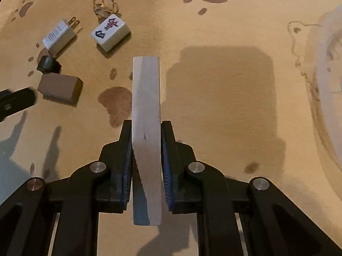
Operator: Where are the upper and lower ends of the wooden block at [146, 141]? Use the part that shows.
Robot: [145, 56] and [148, 225]
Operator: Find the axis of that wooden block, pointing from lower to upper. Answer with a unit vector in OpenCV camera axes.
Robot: (-0.04, -1.00, 0.04)
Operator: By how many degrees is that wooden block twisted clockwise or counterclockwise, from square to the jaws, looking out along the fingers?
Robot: Counterclockwise by 1 degree
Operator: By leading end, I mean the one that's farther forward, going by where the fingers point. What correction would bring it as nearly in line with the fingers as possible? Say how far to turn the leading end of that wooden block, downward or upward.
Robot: Turn it downward by 58 degrees
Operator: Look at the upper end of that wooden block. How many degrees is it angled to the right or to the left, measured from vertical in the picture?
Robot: To the left by 1 degree
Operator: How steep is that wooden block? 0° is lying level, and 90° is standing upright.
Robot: 9 degrees
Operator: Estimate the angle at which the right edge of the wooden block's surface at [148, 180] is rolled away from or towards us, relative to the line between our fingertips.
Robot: 0 degrees
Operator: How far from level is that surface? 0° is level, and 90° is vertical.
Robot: 19 degrees
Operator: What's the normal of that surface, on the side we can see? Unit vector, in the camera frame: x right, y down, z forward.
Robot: (0.11, 0.00, -0.99)
